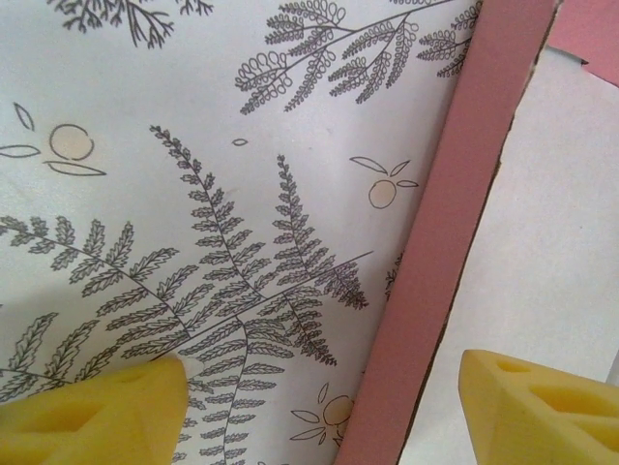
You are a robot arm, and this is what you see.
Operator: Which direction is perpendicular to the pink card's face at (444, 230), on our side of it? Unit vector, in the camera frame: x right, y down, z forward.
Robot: (-0.81, -0.14, -0.57)
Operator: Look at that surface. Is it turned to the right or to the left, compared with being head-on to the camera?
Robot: Left
